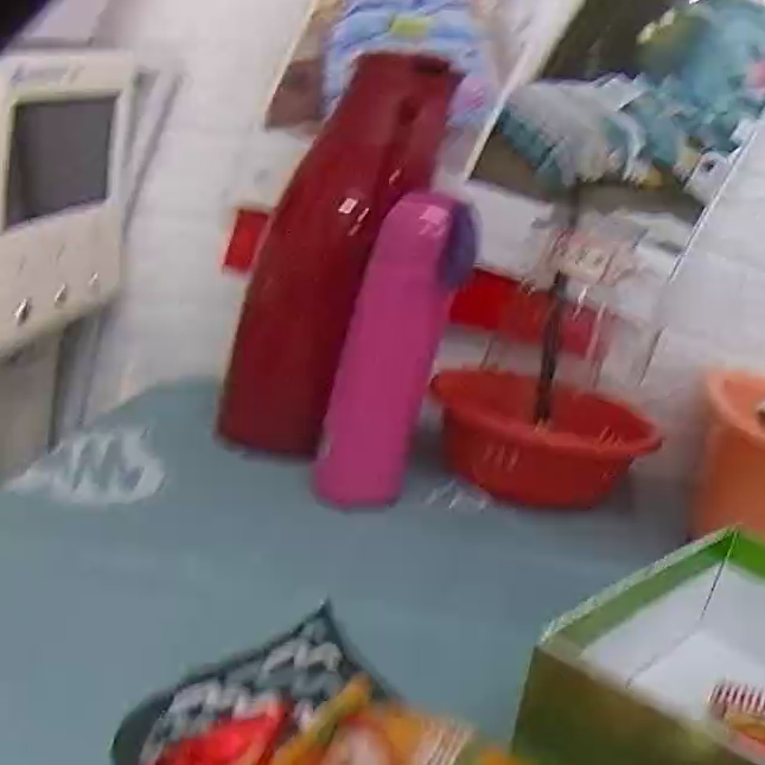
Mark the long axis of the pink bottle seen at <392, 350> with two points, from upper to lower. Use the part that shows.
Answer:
<447, 196> and <351, 508>
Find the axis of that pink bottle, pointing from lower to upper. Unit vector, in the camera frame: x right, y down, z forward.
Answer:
[0.22, -0.94, -0.26]
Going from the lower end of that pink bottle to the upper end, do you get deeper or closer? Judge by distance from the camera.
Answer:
closer
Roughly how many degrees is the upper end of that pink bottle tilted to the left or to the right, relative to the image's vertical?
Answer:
right by 17 degrees
